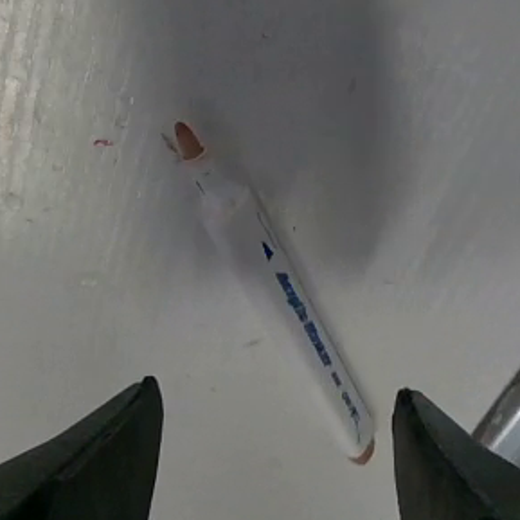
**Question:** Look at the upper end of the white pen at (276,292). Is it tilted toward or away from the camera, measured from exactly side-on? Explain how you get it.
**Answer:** Ends: upper (177,123); lower (373,457)
Axis, lower to upper (right, down, forward): x=-0.43, y=-0.73, z=-0.53
Result: toward

